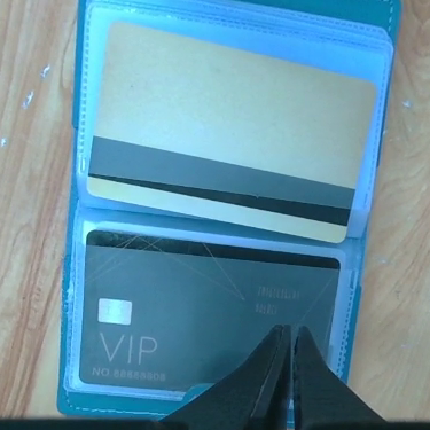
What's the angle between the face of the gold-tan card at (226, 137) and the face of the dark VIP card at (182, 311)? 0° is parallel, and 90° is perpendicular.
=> 0 deg
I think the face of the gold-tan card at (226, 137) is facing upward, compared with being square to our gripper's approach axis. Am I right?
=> Yep
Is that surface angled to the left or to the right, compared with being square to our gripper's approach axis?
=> Right
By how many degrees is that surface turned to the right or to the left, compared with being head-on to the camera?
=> 3 deg left
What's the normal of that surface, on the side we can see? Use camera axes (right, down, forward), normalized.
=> [-0.08, 0.07, -0.99]
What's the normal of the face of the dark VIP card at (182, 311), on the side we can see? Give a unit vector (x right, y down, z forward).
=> [-0.08, 0.07, -0.99]
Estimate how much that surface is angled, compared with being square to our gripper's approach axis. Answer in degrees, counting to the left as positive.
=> -9
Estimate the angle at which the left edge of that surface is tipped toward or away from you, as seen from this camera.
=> 8 deg away
